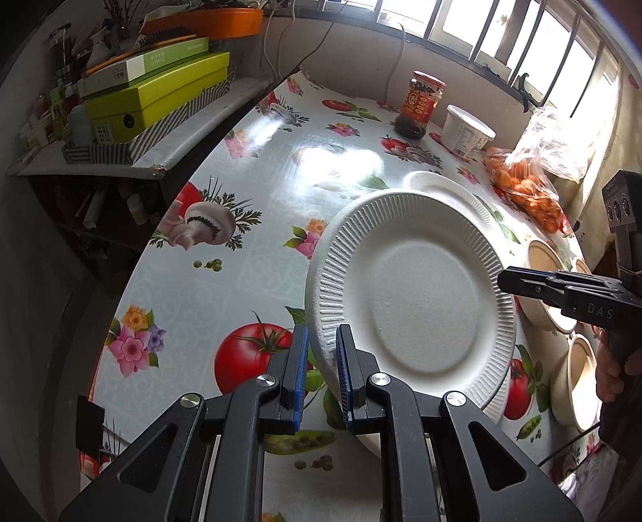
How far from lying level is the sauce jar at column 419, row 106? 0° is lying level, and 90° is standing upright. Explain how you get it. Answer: Ends: upper column 431, row 76; lower column 406, row 137
Axis, lower to upper (right, down, forward): (0.19, -0.57, -0.80)
Up: (0.17, -0.56, -0.81)
Result: 89°
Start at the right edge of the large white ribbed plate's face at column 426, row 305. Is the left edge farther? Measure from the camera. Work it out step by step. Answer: Normal (right, down, forward): (0.17, -0.41, -0.89)
Result: no
